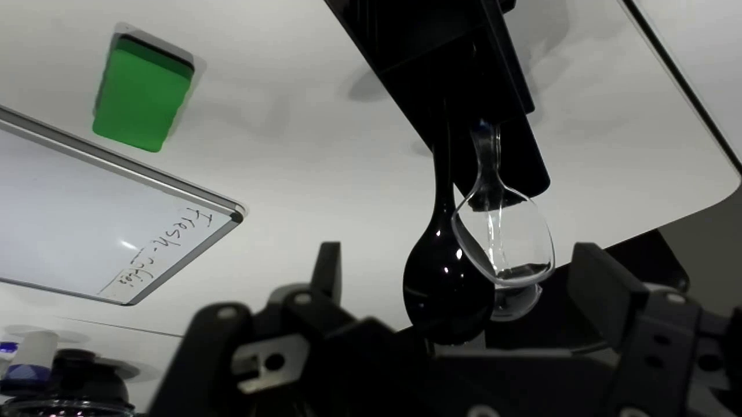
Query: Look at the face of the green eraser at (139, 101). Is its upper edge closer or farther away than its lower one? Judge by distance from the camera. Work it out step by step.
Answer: Normal (right, down, forward): [0.07, 0.82, -0.56]
Result: closer
